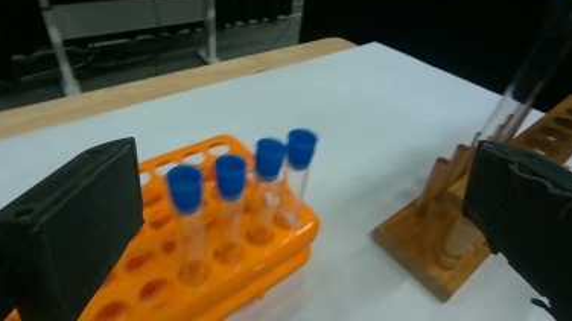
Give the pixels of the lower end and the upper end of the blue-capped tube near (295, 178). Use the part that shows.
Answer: (286, 228) and (305, 129)
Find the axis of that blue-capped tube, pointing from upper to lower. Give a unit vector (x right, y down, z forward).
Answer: [-0.12, 0.75, 0.65]
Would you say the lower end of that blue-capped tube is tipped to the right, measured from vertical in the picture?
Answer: nope
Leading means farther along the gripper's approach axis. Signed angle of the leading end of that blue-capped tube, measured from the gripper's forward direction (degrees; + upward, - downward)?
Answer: -70
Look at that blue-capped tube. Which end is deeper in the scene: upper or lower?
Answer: the lower end
